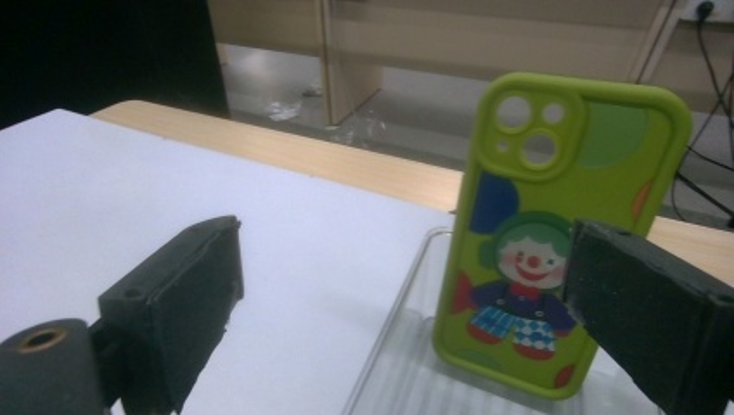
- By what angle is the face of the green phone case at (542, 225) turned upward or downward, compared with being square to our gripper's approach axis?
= downward by 4°
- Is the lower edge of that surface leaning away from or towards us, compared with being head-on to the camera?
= away from us
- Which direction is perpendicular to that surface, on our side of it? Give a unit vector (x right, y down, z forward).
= x=-0.36, y=0.34, z=-0.87
